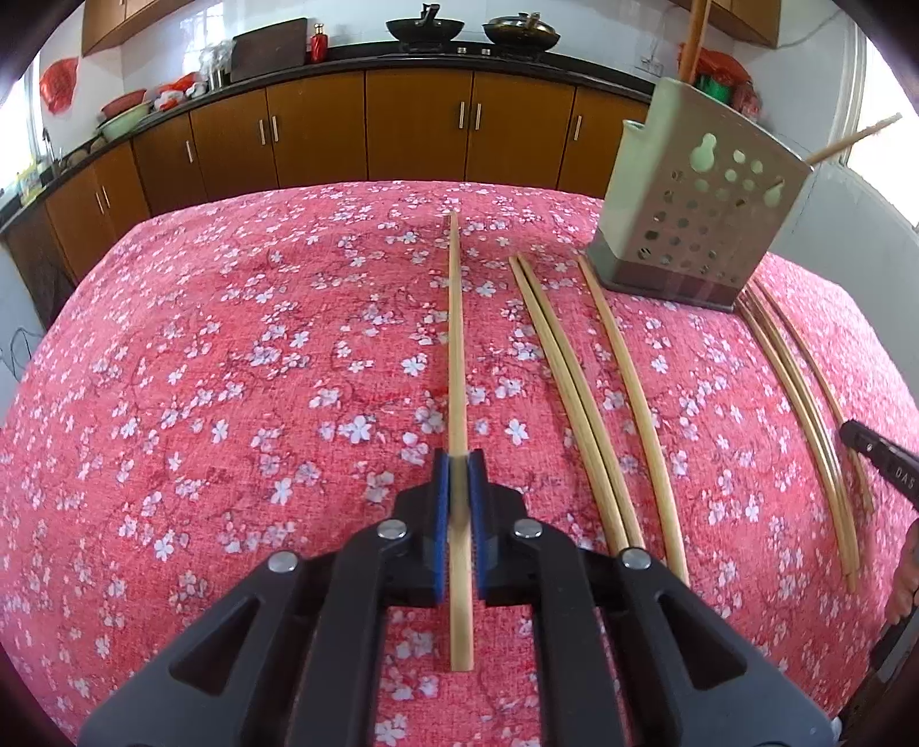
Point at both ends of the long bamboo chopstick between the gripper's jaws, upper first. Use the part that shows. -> (453, 211) and (462, 671)
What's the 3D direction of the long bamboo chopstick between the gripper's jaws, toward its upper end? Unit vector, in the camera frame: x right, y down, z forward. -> x=-0.02, y=-0.77, z=0.63
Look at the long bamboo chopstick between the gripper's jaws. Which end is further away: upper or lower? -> Upper
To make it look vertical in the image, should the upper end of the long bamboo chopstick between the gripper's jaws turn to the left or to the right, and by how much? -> Turn it right by 1 degree
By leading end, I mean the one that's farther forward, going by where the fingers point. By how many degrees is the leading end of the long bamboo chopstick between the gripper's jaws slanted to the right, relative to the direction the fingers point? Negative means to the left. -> -1
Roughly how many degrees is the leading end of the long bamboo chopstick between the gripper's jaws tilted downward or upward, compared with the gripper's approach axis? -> Up by 36 degrees
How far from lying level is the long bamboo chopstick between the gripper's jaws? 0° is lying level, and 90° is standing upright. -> 1 degree
